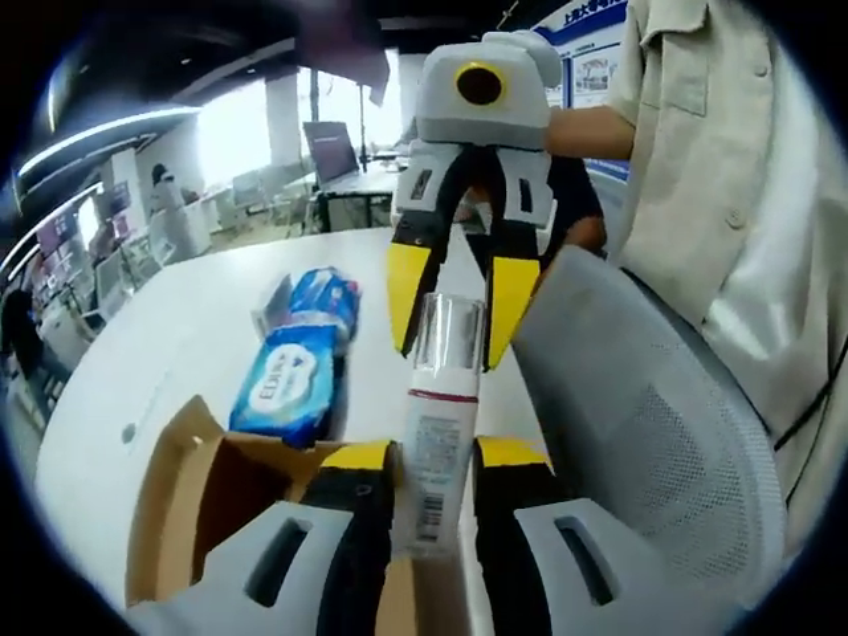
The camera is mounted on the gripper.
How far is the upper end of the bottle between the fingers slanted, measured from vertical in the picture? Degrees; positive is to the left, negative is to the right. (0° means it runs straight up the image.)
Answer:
-4
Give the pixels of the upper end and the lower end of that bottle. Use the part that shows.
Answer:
(450, 293) and (430, 556)
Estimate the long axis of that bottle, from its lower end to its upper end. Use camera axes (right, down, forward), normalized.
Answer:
(0.08, -0.98, 0.20)
